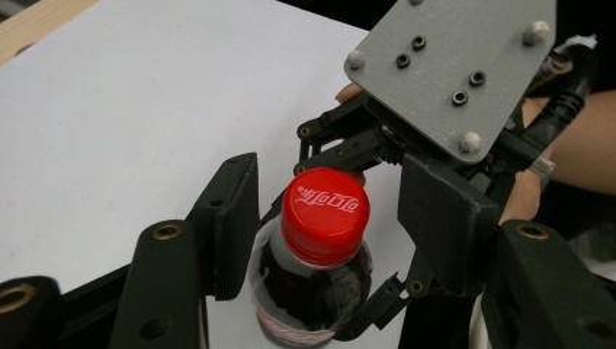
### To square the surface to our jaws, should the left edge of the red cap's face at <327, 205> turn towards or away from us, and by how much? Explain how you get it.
Normal (right, down, forward): (0.07, -0.49, -0.87)
Line between the fingertips: (1.00, 0.01, 0.00)
Result: Turn it 4° away from us.

